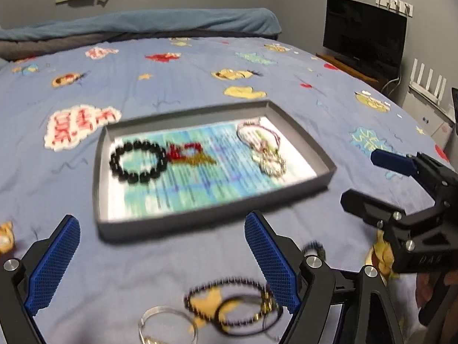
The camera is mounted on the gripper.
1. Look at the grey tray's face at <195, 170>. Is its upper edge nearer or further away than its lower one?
Further away.
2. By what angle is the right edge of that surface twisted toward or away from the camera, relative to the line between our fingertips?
5° toward.
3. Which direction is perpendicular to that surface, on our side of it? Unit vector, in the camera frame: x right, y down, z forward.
(0.12, -0.71, -0.69)
